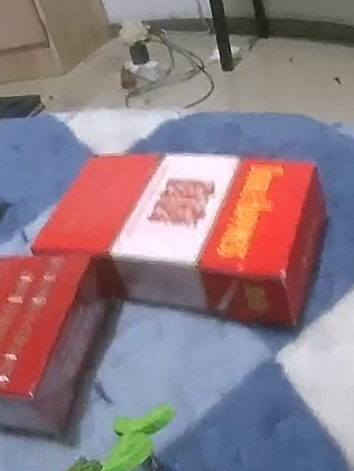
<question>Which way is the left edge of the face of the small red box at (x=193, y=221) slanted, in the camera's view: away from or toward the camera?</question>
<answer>Away</answer>
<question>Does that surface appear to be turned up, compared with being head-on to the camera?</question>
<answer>Yes</answer>
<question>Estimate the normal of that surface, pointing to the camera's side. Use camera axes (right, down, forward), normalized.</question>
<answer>(-0.20, -0.69, -0.69)</answer>
